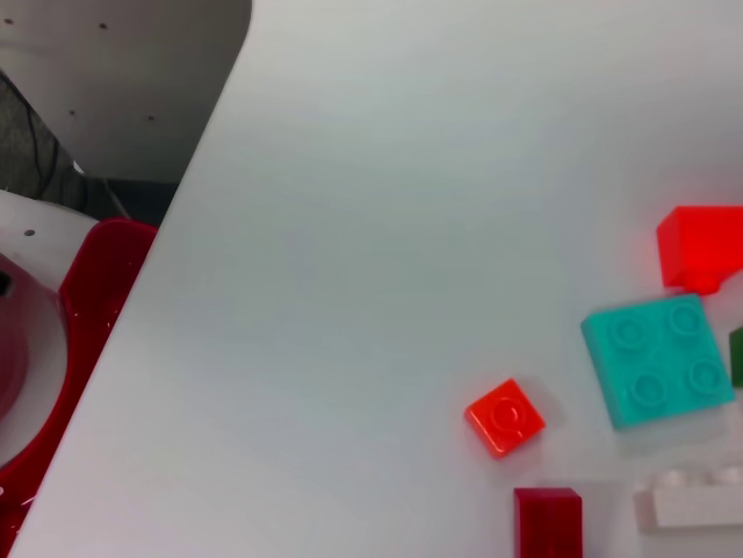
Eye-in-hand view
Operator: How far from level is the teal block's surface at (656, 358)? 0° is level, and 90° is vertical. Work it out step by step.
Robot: Normal (right, down, forward): x=-0.02, y=-0.29, z=-0.96
Up: x=-0.02, y=-0.34, z=-0.94
Result: 3°
